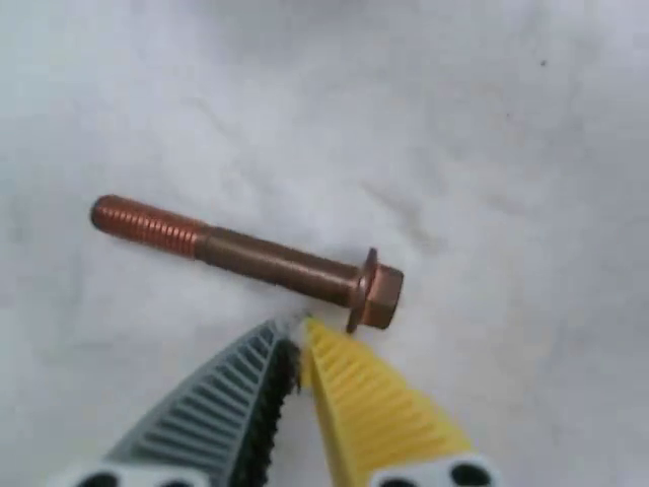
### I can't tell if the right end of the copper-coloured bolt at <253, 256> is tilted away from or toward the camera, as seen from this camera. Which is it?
toward

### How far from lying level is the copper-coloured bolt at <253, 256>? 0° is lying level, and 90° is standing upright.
4 deg

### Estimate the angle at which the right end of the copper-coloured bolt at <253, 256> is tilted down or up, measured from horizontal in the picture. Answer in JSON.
{"direction": "down", "degrees": 17}

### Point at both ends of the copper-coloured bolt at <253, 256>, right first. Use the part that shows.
<398, 301> and <91, 207>

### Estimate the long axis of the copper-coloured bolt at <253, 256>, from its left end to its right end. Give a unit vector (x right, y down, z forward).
(0.95, 0.29, -0.08)

